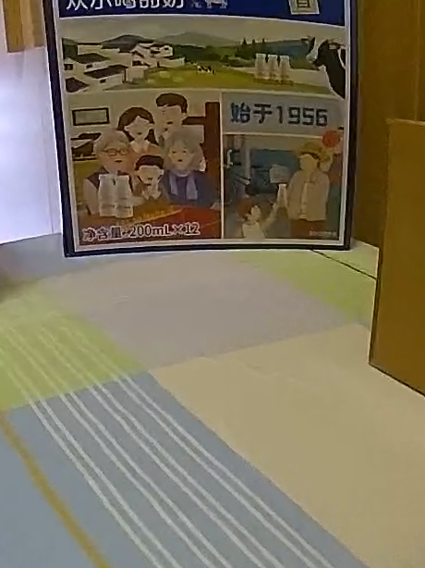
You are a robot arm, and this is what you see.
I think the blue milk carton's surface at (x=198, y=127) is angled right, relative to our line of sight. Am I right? yes
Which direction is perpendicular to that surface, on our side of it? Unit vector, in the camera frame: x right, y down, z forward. x=0.23, y=0.31, z=-0.92
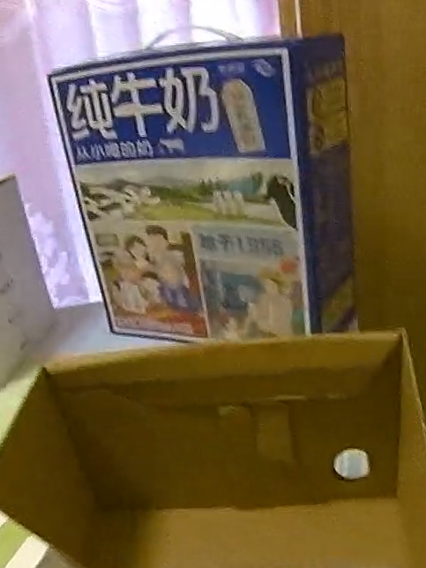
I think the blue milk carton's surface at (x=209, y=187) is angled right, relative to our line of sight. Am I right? no
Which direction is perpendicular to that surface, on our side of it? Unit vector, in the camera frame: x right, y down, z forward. x=-0.48, y=0.44, z=-0.76
